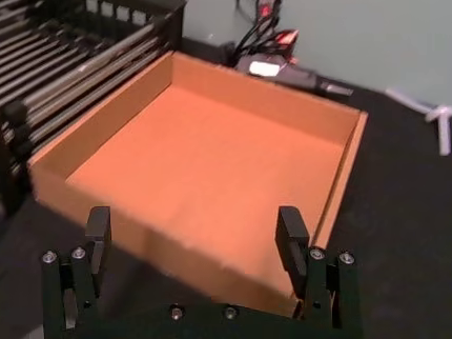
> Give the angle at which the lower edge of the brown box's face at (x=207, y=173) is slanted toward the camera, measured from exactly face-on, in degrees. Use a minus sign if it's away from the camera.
46
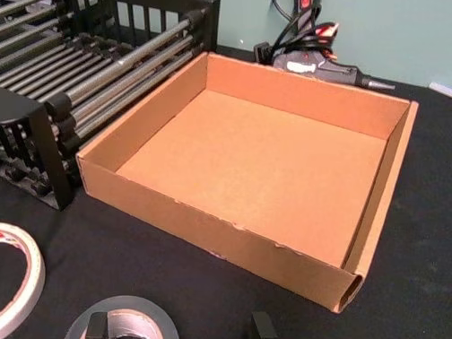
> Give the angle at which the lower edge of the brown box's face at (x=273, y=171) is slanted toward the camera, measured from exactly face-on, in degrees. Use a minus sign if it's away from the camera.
50
